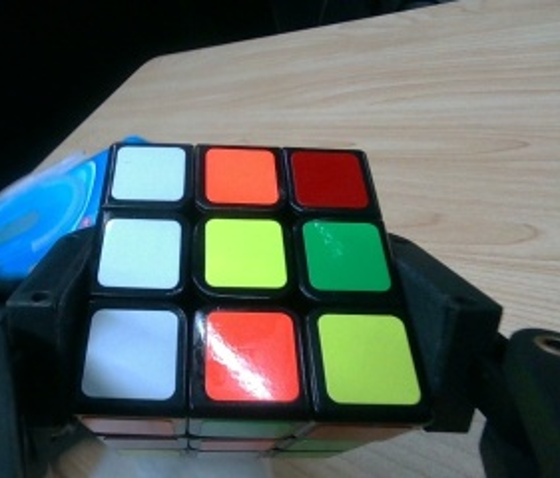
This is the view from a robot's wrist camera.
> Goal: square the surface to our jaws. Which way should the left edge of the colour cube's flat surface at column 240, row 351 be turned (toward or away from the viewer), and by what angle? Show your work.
Normal (right, down, forward): x=0.15, y=-0.53, z=-0.84
Line between the fingertips: x=0.98, y=0.01, z=0.22
Result: turn it 2° toward the viewer
